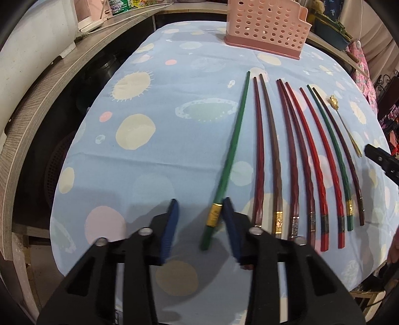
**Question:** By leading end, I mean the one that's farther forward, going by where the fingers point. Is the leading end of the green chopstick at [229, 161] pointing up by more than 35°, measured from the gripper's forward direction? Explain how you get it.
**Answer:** Ends: upper [248, 71]; lower [202, 250]
Axis, lower to upper (right, down, forward): (0.30, -0.87, 0.39)
Fingers: (-0.01, -0.27, 0.96)
Result: Yes

